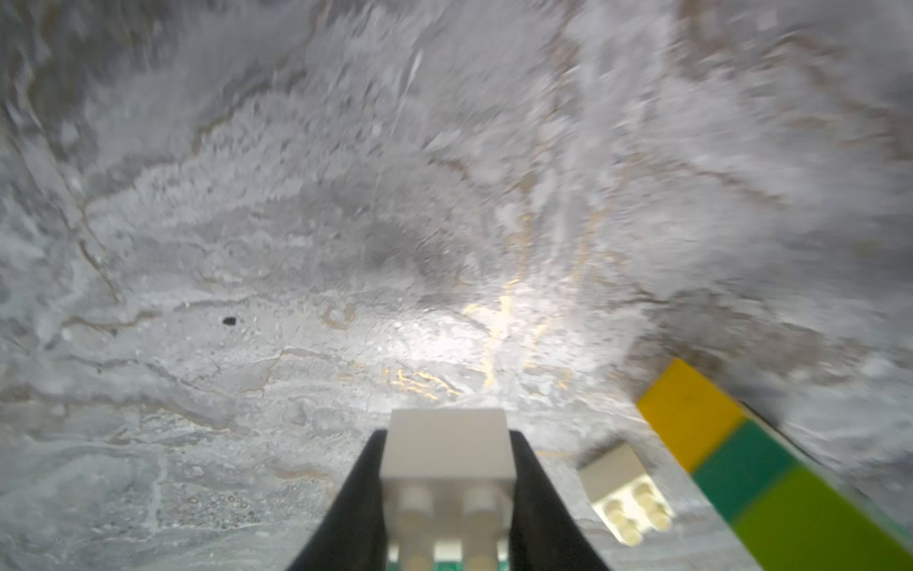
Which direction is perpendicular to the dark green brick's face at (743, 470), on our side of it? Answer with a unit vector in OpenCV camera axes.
[-0.82, -0.52, -0.25]
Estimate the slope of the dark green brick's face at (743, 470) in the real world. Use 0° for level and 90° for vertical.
89°
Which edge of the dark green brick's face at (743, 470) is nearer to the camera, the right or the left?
right
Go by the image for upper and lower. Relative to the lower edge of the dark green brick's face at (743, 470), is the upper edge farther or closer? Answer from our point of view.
farther
